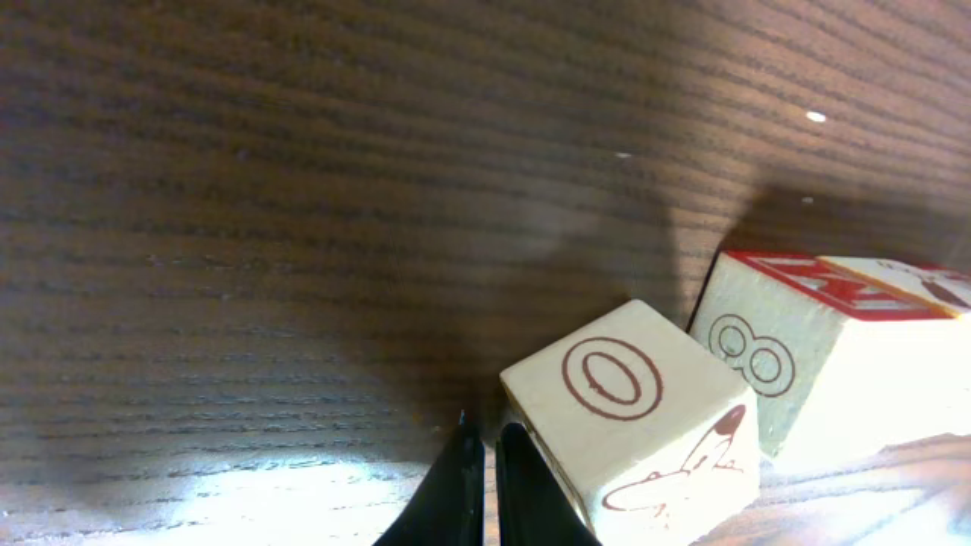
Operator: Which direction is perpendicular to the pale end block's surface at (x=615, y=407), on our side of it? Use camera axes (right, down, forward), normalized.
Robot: x=-0.17, y=-0.71, z=-0.68
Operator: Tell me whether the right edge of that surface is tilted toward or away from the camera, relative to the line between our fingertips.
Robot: toward
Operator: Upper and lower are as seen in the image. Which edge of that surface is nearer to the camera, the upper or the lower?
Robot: lower
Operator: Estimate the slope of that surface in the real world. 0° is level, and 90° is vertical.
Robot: 77°
